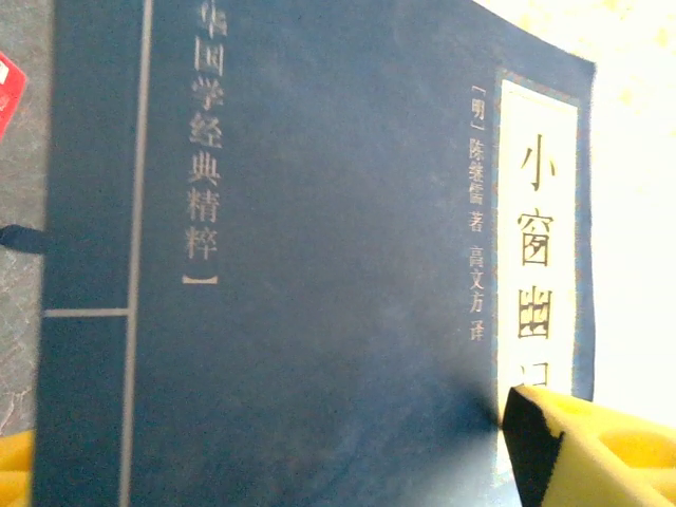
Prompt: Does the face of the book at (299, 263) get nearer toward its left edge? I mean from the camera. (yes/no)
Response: Yes

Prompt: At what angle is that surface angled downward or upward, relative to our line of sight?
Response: 0°

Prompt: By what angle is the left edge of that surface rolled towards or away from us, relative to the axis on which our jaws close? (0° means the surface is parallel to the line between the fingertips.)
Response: Towards by 32°

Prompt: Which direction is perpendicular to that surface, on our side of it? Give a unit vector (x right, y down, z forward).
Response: (0.51, -0.02, -0.86)

